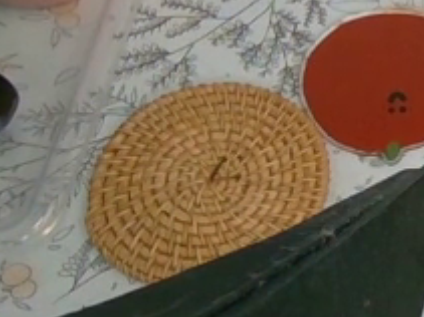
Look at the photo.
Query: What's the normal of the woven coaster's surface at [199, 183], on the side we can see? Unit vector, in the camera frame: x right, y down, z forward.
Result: [-0.18, -0.37, -0.91]
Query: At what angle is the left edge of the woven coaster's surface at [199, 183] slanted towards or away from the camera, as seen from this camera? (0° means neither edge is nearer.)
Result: 12 degrees away
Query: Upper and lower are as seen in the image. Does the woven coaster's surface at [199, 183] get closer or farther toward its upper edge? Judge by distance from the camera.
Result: Farther
